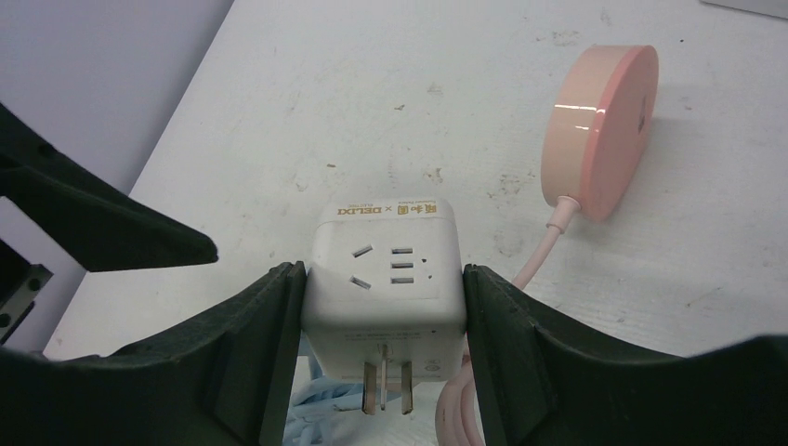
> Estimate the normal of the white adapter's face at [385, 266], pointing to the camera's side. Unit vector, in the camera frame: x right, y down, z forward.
[-0.08, -0.66, -0.75]
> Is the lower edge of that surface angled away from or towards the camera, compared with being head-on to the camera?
towards the camera
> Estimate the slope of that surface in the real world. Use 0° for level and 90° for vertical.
29°
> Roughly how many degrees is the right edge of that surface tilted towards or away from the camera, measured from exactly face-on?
7° towards the camera
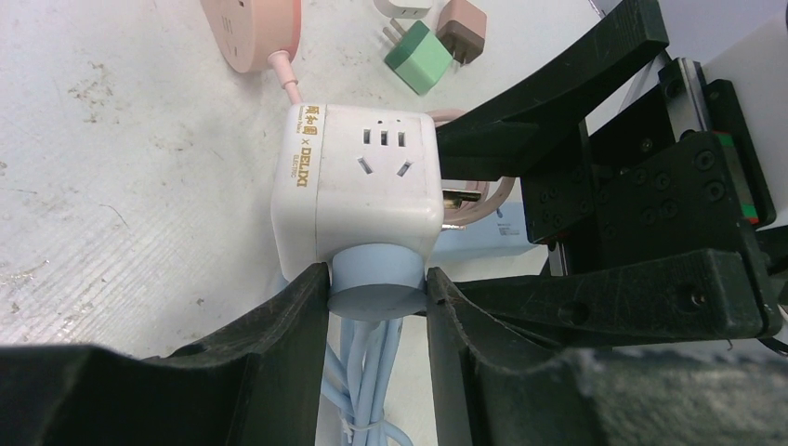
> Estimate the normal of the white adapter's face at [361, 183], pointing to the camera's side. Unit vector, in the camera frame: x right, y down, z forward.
[0.14, -0.51, -0.85]
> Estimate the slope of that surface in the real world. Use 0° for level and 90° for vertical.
29°
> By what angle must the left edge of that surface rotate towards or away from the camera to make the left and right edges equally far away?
turn it 5° away from the camera
